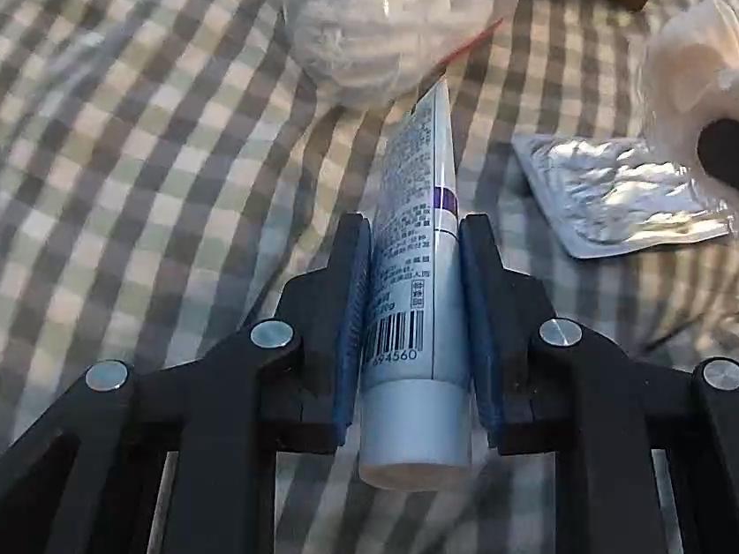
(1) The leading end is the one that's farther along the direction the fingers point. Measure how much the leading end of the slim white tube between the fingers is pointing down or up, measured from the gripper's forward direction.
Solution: Up by 16 degrees
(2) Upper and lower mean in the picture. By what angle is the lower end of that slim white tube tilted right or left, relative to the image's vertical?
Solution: Left by 1 degree
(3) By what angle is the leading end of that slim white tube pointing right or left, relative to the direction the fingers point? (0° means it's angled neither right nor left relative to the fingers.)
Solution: Right by 2 degrees
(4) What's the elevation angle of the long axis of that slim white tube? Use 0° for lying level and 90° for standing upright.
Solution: 23 degrees
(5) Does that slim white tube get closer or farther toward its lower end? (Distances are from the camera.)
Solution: Closer
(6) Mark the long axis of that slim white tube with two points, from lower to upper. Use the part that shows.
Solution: [413, 491] and [421, 80]
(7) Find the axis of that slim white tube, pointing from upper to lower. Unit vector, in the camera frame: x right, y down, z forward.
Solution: [-0.08, 0.77, -0.63]
